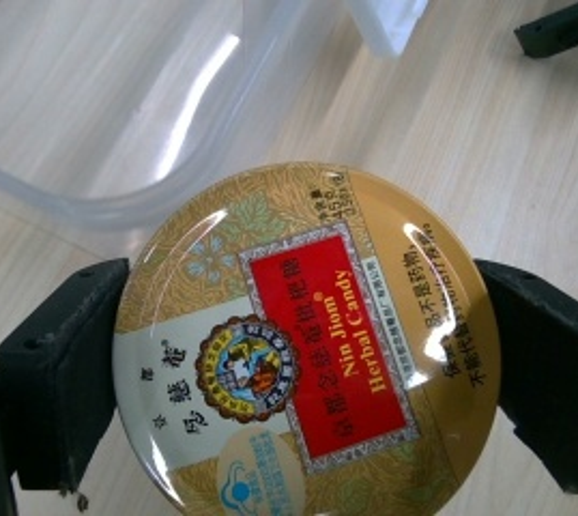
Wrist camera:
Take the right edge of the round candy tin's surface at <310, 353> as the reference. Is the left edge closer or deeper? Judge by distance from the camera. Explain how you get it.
Normal (right, down, forward): x=0.10, y=-0.12, z=-0.99
Result: closer

